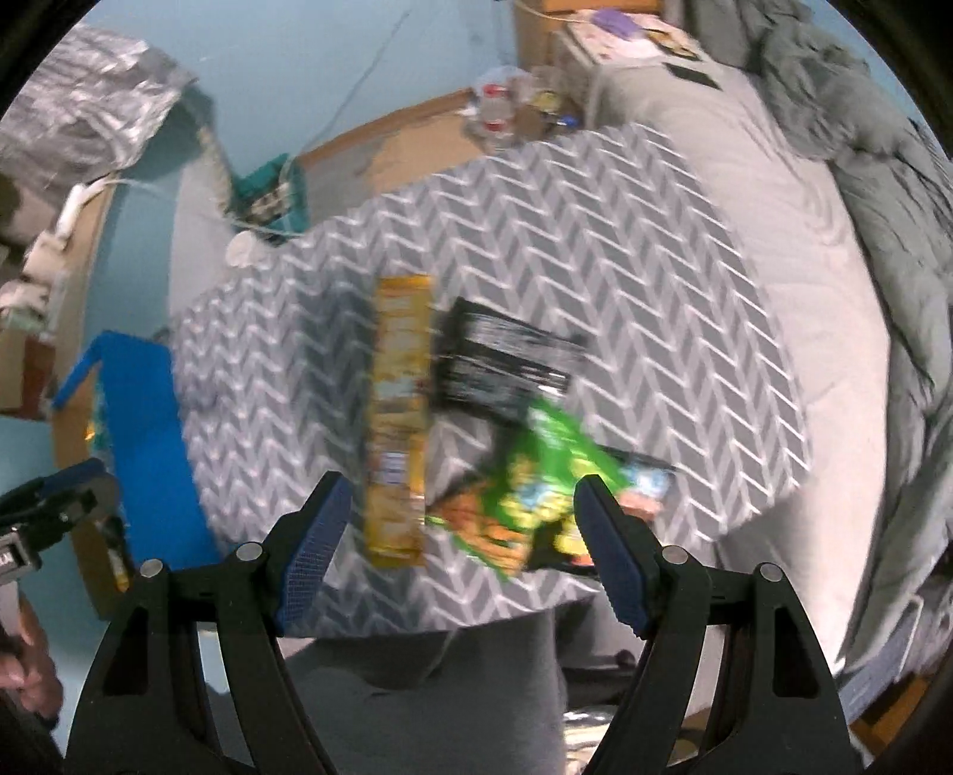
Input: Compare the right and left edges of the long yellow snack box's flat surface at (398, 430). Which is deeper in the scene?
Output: Left
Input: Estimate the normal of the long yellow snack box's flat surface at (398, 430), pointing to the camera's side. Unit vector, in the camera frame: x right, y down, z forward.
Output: (-0.13, -0.13, -0.98)
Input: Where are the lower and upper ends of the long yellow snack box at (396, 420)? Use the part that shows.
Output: (395, 568) and (403, 272)
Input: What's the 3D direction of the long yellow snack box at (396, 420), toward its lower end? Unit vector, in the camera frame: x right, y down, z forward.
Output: (-0.01, 0.99, -0.12)
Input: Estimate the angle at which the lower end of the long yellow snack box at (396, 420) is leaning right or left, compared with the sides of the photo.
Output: 2 deg left
